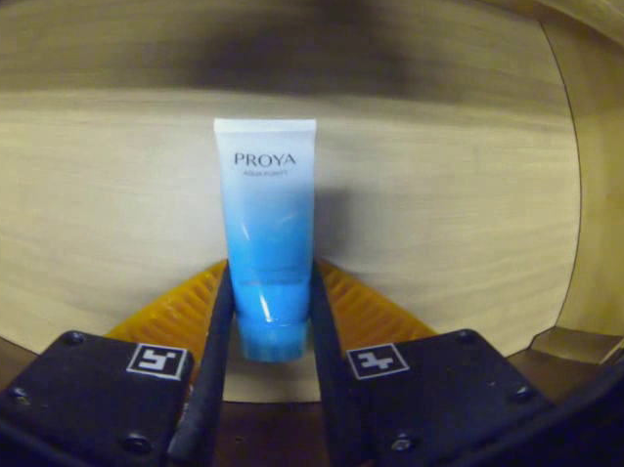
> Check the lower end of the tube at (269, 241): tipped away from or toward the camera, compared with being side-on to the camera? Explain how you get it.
Ends: lower (273, 362); upper (266, 117)
Axis, upper to lower (right, down, forward): (0.00, 0.94, 0.35)
Result: away
